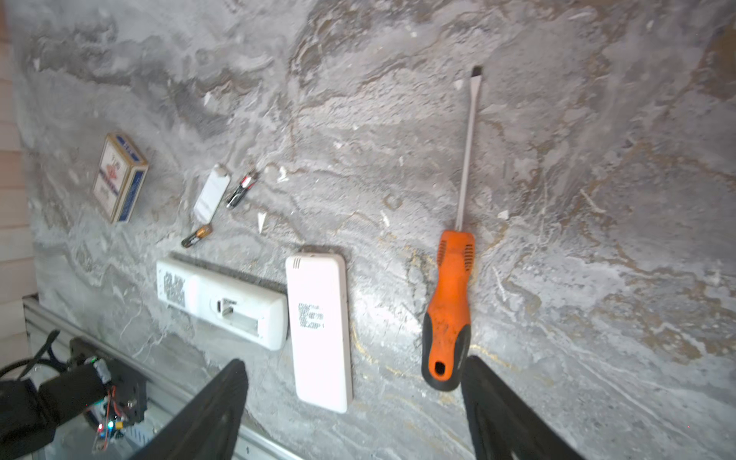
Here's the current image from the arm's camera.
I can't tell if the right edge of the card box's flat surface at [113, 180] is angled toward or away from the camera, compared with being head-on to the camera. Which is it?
toward
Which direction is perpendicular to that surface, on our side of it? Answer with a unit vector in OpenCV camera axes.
[-0.33, 0.14, -0.93]
